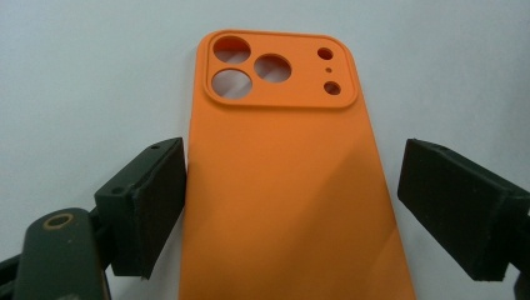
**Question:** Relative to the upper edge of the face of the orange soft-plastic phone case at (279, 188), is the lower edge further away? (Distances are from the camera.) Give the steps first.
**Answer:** Normal (right, down, forward): x=0.11, y=-0.39, z=-0.91
Result: nope

